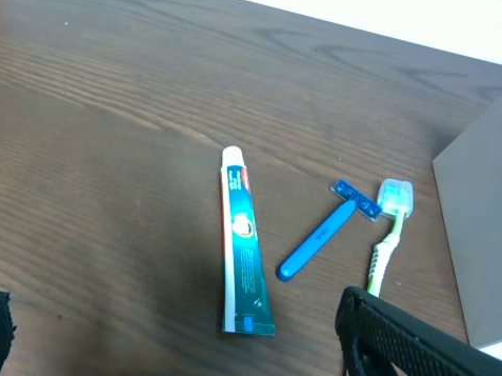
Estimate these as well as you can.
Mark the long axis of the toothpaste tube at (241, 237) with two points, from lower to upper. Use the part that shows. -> (250, 336) and (231, 146)
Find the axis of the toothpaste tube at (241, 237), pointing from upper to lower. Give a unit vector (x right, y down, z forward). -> (0.11, 0.84, -0.54)
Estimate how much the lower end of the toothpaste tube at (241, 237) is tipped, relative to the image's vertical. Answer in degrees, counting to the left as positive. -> -6
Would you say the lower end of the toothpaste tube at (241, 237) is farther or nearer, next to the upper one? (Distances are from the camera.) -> nearer
